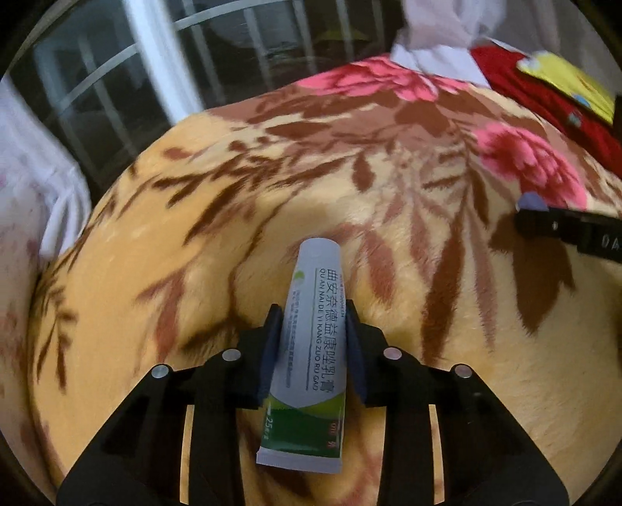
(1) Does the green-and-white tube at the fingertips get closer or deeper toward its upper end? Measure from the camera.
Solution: deeper
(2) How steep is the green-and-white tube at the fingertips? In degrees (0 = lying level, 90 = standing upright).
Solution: 6°
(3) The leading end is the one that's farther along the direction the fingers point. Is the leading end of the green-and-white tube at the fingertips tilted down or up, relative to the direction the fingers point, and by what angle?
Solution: up by 35°
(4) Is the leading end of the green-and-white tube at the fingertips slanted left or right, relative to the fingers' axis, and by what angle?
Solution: right by 6°
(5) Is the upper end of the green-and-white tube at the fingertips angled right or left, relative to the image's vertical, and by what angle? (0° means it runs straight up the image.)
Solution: right by 5°
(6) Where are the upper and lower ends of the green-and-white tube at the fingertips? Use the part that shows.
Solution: 322,238 and 301,470
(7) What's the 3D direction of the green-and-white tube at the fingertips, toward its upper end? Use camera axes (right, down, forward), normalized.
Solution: x=0.09, y=-0.77, z=0.64
